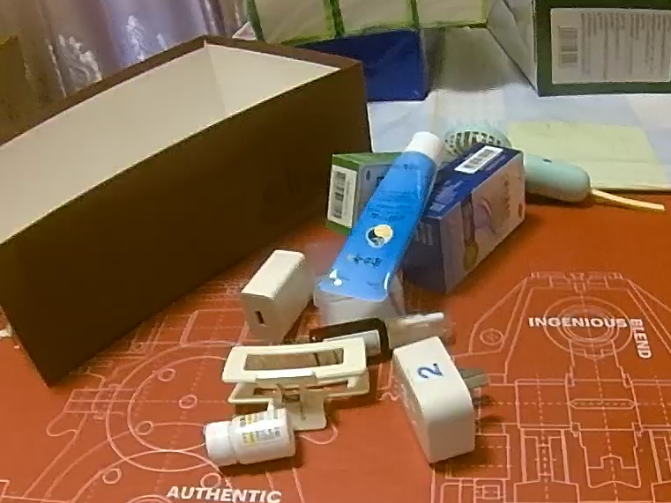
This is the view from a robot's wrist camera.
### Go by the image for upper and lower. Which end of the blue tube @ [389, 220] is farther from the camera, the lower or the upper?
upper

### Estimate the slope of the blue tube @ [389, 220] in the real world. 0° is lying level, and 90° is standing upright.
22 degrees

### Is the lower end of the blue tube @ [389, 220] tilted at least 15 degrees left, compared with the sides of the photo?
yep

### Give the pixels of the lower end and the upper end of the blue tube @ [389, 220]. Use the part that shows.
[346, 307] and [433, 134]

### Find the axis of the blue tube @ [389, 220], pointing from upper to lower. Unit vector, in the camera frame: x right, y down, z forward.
x=-0.42, y=0.82, z=-0.39

